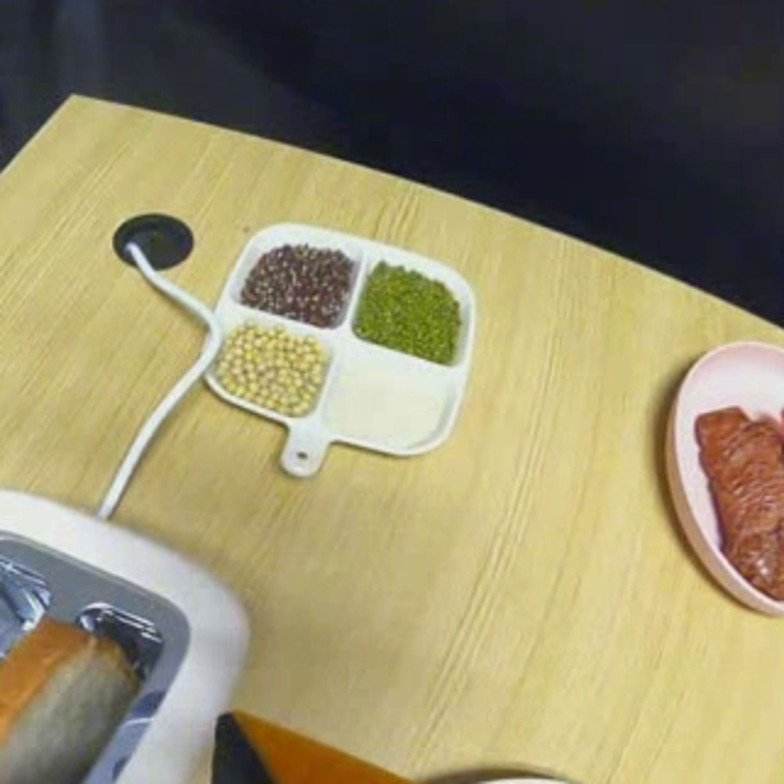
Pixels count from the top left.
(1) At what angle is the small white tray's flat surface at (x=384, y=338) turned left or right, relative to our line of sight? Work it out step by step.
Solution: Normal (right, down, forward): [0.20, -0.52, -0.83]
Result: Right by 13°
